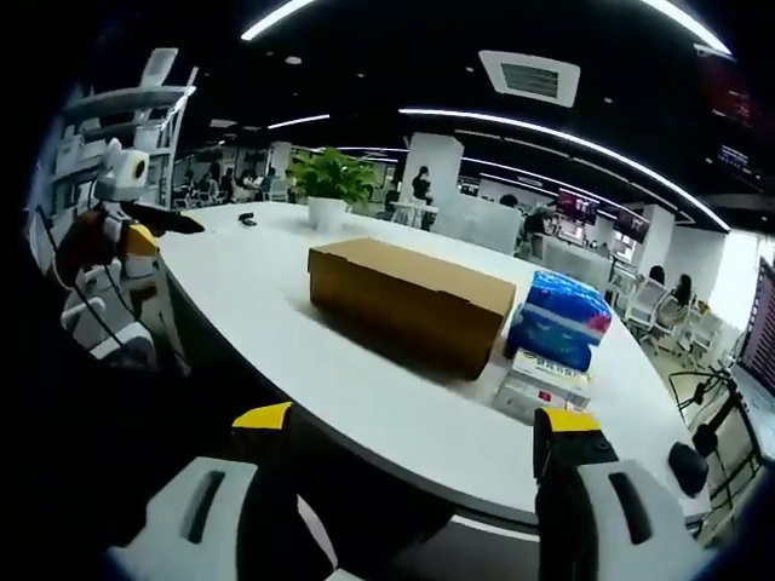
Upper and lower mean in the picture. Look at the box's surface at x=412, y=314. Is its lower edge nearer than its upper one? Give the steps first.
Normal (right, down, forward): [-0.54, 0.26, -0.80]
Result: No.
